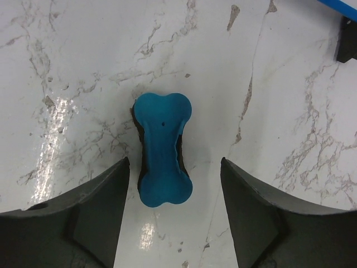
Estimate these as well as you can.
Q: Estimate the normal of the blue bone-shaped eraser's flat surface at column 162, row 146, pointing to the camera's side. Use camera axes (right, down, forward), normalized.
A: (0.25, 0.03, -0.97)
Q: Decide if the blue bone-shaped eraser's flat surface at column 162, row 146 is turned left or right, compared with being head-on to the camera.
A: right
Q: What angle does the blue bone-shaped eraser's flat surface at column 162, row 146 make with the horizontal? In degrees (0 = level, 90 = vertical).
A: 2°
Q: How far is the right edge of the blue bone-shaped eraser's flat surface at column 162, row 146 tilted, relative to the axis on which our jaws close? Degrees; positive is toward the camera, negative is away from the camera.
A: -14
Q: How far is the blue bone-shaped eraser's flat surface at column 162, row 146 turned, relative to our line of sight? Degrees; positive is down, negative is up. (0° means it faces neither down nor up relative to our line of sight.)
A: 5
